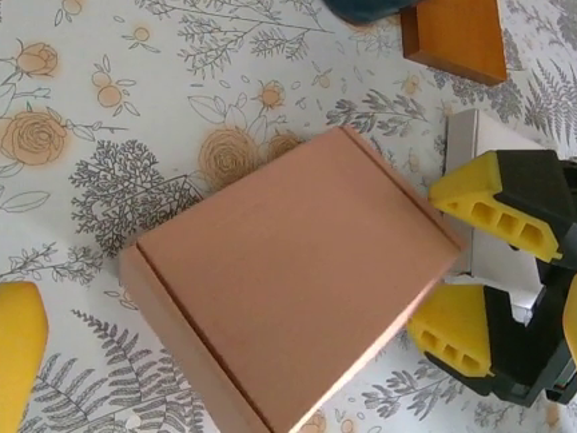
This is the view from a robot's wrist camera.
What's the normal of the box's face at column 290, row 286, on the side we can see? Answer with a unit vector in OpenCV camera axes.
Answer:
(0.32, -0.48, -0.82)
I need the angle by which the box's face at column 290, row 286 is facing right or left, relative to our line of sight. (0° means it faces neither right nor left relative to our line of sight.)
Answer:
Right by 21 degrees.
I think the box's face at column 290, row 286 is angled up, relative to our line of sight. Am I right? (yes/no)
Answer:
Yes.
